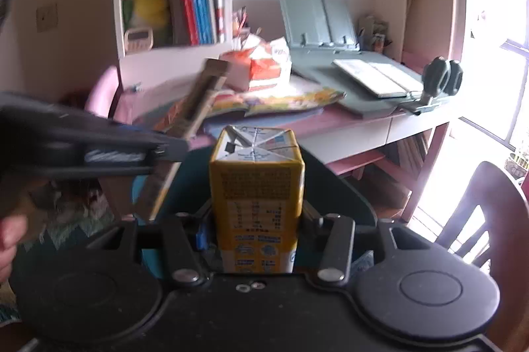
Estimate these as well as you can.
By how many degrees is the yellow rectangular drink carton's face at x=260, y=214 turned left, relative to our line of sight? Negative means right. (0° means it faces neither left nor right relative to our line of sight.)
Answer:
0
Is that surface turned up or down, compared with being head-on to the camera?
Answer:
down
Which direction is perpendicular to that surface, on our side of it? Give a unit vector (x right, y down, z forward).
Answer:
x=0.02, y=0.47, z=-0.88
